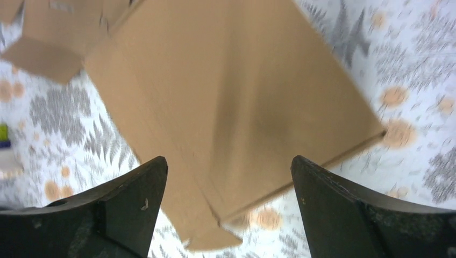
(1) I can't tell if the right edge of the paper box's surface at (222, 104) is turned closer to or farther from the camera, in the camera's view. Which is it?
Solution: closer
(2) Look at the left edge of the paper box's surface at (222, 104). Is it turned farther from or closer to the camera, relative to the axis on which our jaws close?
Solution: farther
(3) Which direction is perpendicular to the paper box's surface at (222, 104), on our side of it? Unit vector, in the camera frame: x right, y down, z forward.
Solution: [-0.34, 0.06, -0.94]
